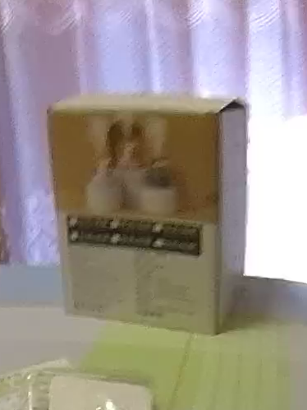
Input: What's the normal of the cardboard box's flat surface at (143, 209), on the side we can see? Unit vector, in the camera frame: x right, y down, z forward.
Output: x=-0.31, y=0.19, z=-0.93
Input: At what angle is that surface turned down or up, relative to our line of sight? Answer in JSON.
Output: {"direction": "down", "degrees": 12}
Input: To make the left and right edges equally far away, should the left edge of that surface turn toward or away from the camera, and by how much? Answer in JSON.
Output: {"turn": "toward", "degrees": 19}
